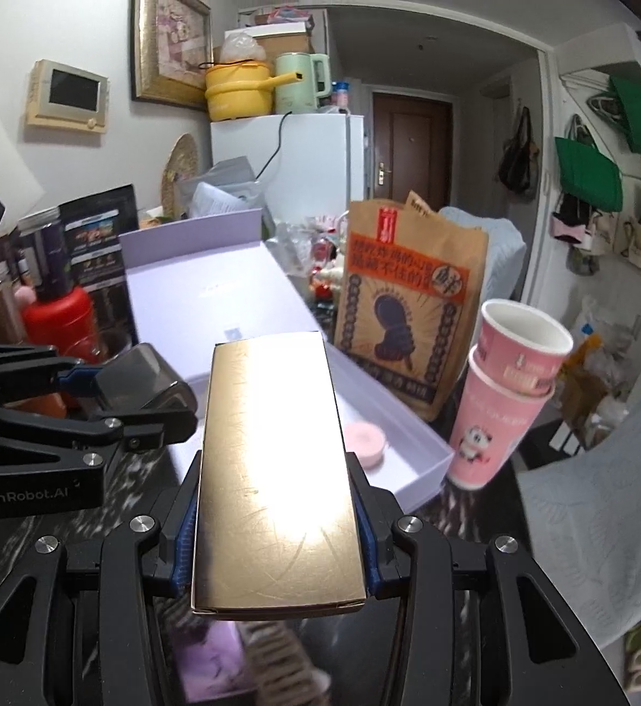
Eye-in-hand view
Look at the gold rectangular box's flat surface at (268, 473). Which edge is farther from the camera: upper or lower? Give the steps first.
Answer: Normal (right, down, forward): (0.02, -0.69, -0.72)
Result: Upper
